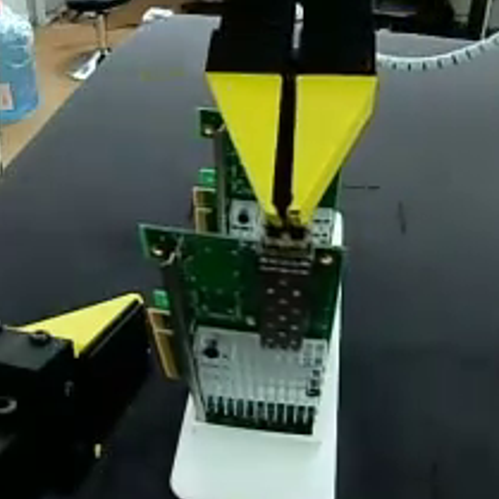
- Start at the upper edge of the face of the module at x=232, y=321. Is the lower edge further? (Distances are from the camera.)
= yep
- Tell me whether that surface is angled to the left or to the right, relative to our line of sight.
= to the left
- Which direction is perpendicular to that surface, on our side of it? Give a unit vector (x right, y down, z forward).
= x=-0.16, y=0.63, z=-0.76
